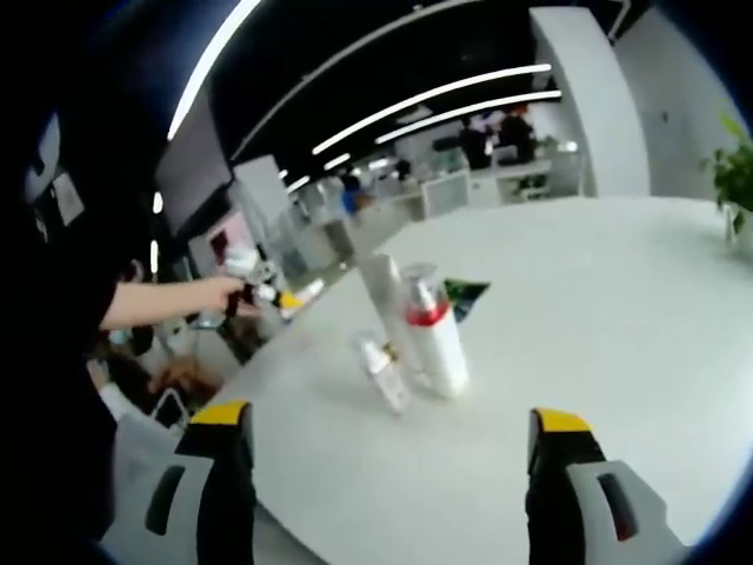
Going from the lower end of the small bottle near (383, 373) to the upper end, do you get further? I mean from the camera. No.
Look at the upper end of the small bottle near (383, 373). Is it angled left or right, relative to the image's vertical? Left.
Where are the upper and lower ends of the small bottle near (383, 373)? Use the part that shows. (360, 335) and (405, 410)
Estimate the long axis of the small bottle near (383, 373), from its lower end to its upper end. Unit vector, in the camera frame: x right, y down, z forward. x=-0.41, y=-0.87, z=-0.28
